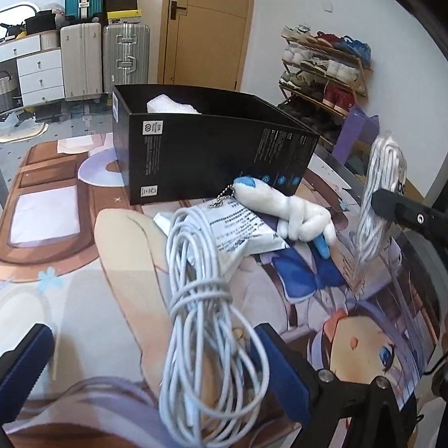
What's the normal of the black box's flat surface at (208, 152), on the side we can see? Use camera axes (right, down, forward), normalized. x=0.41, y=0.68, z=-0.60
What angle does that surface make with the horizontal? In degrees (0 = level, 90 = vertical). 90 degrees
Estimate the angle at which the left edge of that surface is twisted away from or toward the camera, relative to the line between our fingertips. 13 degrees toward
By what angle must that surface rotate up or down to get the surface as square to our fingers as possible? Turn it 36 degrees up
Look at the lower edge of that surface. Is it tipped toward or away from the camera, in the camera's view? Away
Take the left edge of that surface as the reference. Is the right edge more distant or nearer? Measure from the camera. More distant
